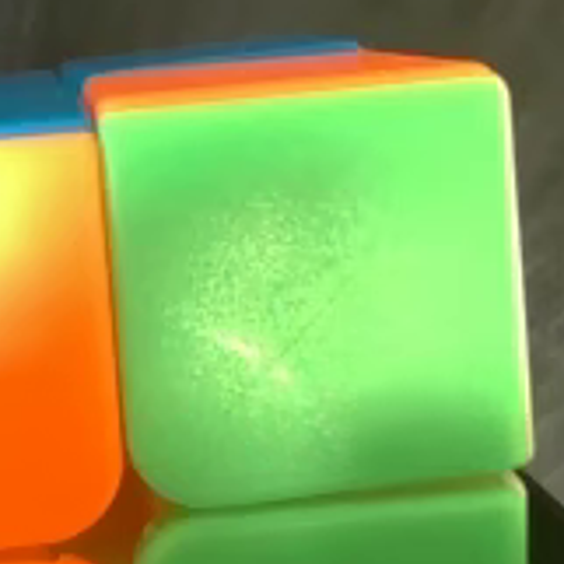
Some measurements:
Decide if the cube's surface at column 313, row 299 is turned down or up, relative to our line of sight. down
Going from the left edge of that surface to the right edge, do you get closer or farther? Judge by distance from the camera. farther
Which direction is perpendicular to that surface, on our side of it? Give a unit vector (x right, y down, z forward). x=0.24, y=0.16, z=-0.96
